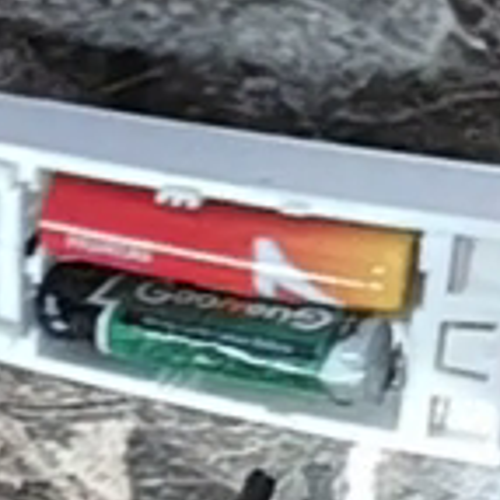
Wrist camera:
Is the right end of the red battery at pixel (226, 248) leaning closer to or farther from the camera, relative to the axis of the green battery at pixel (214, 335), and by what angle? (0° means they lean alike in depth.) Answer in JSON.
{"direction": "none", "degrees": 0}
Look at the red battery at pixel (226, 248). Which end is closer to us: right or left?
Right
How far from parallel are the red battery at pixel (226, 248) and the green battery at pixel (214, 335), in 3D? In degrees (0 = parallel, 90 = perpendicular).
1 degree
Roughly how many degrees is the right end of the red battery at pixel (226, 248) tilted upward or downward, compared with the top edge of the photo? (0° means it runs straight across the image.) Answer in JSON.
{"direction": "down", "degrees": 9}
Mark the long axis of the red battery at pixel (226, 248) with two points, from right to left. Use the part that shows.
(412, 277) and (40, 215)
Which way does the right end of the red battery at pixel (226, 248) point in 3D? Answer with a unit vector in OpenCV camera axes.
(0.94, 0.16, -0.29)
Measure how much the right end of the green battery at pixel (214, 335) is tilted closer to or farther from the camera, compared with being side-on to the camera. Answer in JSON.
{"direction": "closer", "degrees": 18}
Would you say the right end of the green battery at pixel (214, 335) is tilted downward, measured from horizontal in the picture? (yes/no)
Yes
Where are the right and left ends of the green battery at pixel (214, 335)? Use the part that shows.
(393, 370) and (37, 296)
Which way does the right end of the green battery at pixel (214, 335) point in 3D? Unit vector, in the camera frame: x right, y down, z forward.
(0.94, 0.17, -0.29)
